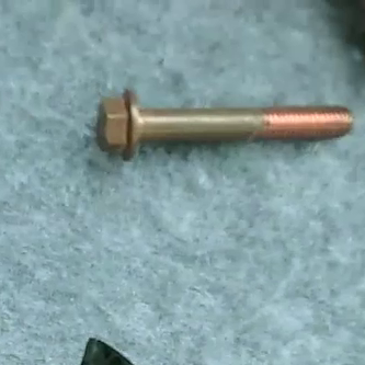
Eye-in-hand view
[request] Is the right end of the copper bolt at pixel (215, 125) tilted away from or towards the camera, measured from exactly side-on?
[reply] away
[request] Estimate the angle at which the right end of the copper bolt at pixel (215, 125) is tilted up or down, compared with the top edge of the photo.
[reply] 0 deg
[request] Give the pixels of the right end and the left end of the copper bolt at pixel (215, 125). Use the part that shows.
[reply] (351, 124) and (97, 125)
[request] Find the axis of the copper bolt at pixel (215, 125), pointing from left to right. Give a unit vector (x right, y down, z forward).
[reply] [0.93, 0.01, 0.37]
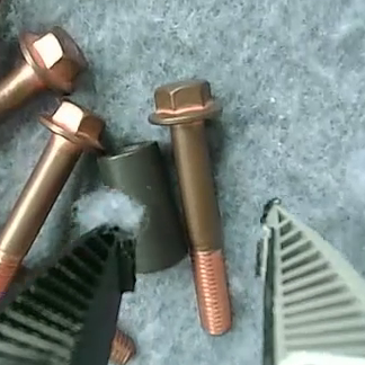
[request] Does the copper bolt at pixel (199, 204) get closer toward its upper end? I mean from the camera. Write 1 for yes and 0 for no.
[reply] 1
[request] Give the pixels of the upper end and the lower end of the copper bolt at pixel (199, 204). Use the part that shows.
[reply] (179, 82) and (220, 335)
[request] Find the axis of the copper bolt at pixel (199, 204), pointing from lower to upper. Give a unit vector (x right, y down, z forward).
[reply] [-0.15, -0.94, -0.30]
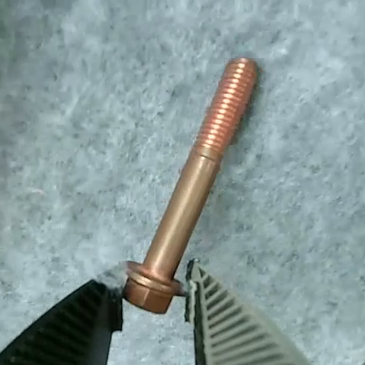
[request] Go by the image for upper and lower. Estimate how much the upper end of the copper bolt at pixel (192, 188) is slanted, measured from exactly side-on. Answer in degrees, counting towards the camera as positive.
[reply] 2
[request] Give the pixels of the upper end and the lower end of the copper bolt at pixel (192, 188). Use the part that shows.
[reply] (247, 58) and (141, 308)
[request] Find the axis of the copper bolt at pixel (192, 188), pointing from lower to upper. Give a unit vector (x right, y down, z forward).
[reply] [0.38, -0.92, -0.03]
